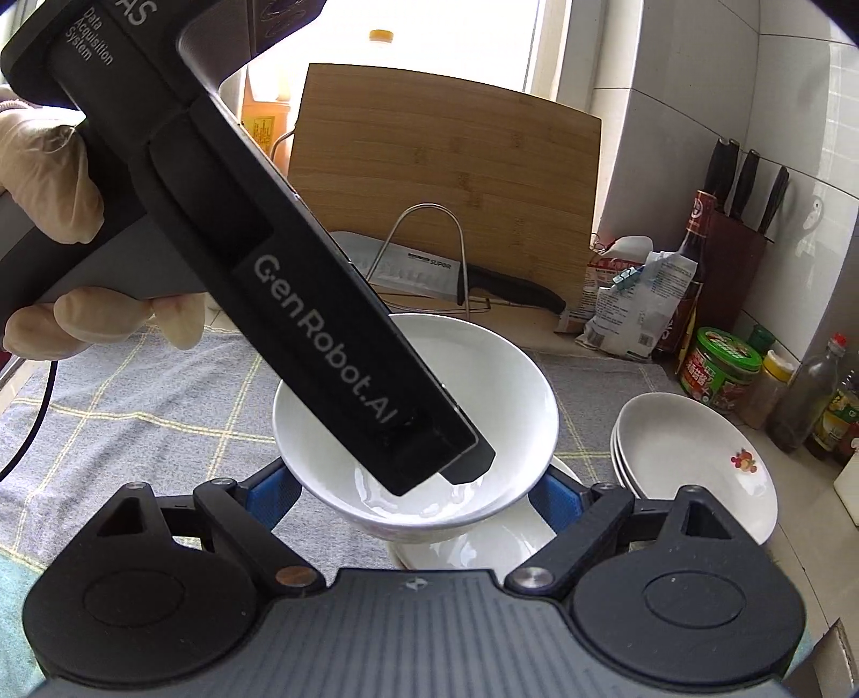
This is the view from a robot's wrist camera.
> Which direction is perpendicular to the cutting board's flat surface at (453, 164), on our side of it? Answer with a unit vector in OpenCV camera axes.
x=0.13, y=0.24, z=-0.96
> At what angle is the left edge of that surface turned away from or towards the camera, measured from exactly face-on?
12 degrees towards the camera.
